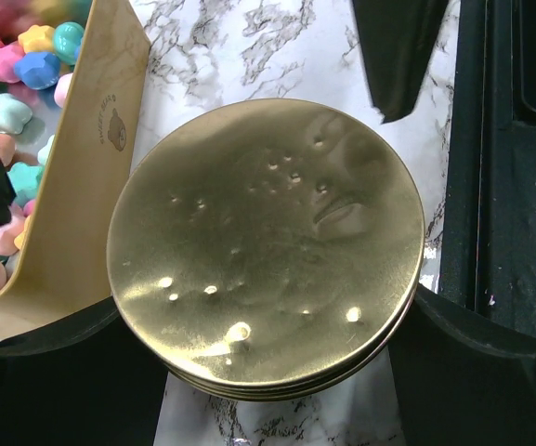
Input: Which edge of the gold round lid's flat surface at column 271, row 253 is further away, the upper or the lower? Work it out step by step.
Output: Normal (right, down, forward): (-0.11, -0.43, -0.90)
Result: Upper
